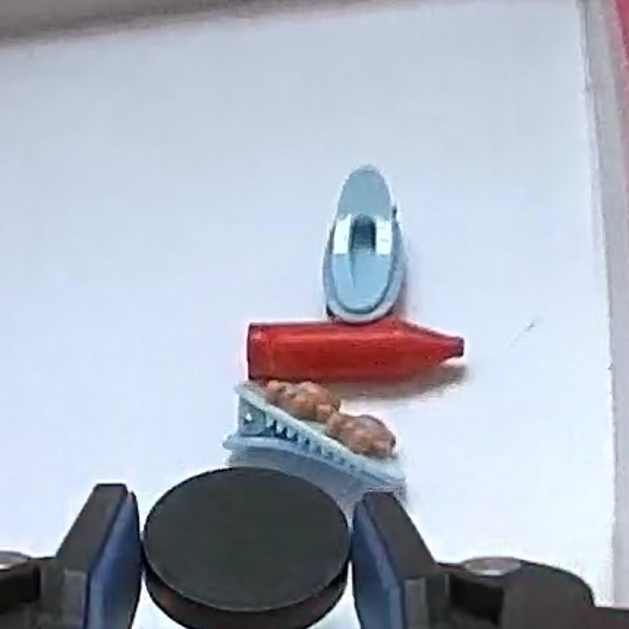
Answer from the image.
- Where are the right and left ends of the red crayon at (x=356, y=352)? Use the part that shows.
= (x=463, y=353) and (x=248, y=351)
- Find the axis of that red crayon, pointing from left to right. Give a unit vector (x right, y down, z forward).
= (0.98, 0.00, -0.20)
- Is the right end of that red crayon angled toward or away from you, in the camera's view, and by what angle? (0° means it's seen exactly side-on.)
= Toward by 10°.
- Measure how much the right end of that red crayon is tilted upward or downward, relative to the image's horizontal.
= 0°.
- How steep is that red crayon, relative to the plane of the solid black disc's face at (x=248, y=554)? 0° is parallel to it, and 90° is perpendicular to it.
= 7°.
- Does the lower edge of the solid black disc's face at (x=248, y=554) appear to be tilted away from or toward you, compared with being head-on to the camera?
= Toward.
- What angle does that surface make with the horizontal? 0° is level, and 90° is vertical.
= 16°.
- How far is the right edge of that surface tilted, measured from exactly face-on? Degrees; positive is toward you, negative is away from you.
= 4
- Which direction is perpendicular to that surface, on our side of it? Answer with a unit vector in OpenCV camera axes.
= (-0.01, -0.75, -0.66)
